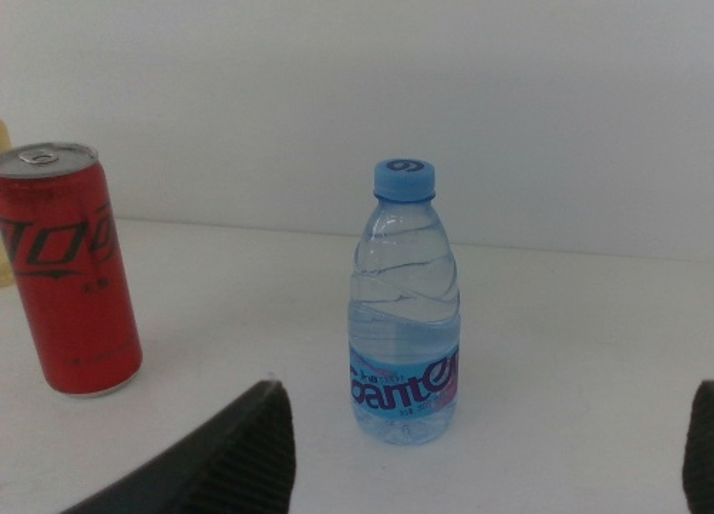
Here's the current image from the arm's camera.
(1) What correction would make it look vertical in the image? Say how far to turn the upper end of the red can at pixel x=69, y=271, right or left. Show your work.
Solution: Ends: upper x=39, y=144; lower x=97, y=395
Result: Turn it 13 degrees right
